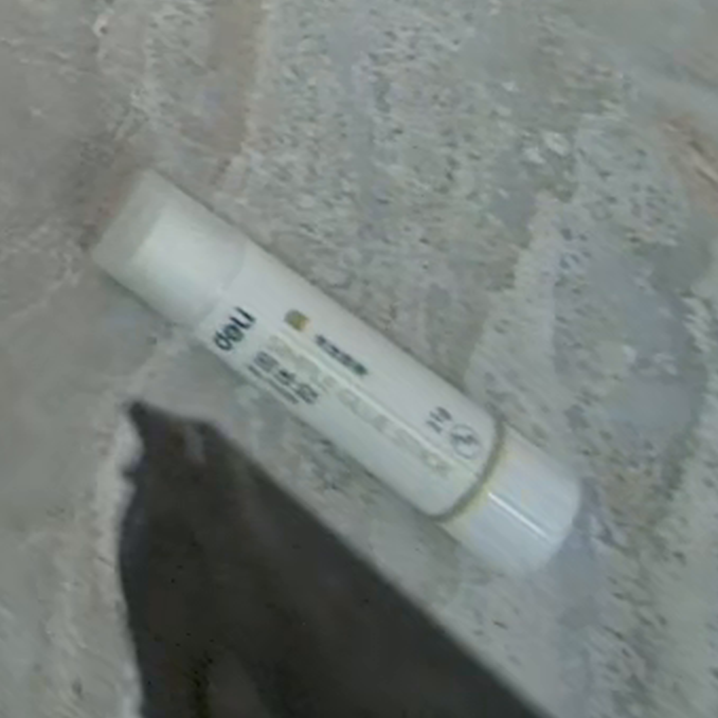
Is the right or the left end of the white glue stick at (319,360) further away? right
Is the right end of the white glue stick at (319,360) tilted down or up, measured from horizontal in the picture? down
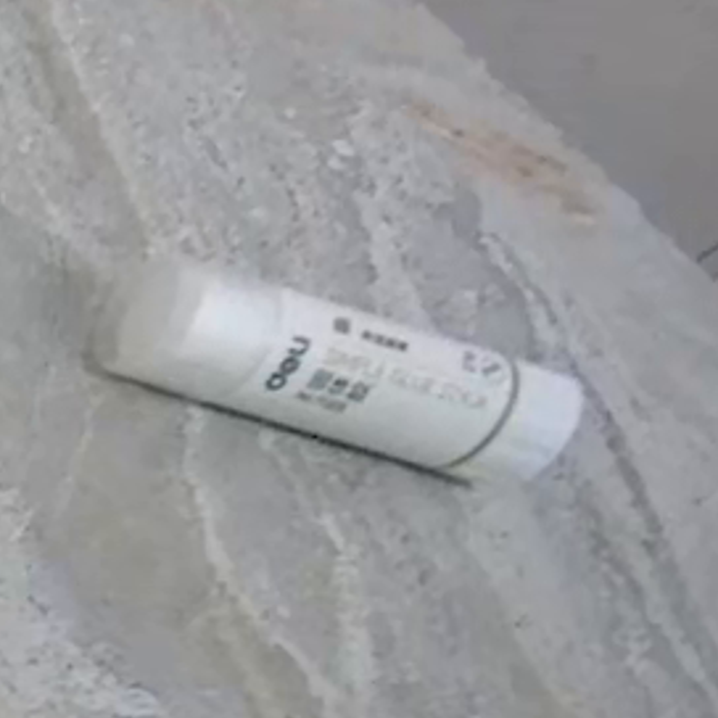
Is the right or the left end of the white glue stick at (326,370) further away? right
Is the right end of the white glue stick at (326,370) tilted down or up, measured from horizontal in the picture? down
